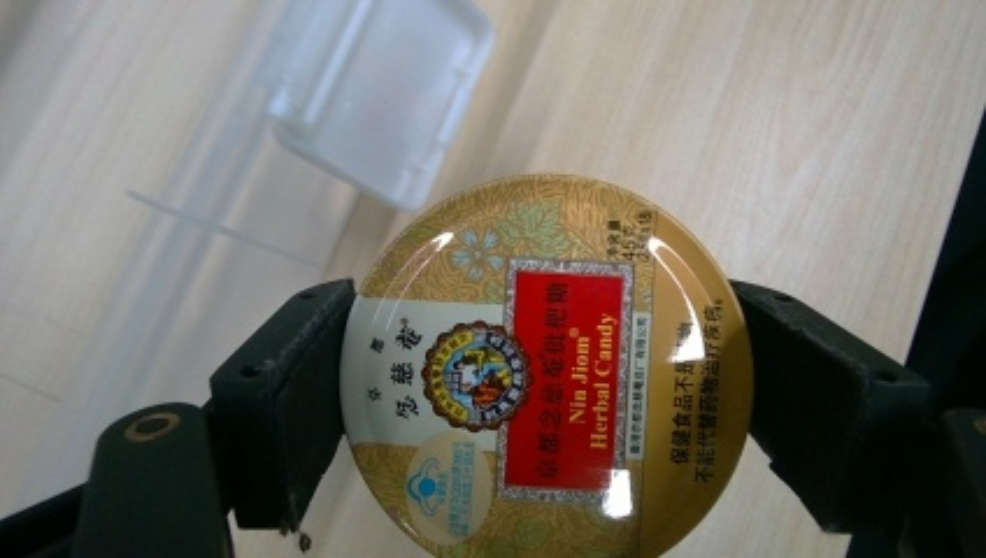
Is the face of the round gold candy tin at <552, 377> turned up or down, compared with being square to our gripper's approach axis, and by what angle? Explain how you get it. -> Normal (right, down, forward): [-0.04, -0.01, -1.00]
Fingers: [0.00, -0.30, 0.95]
Result: 18° up.
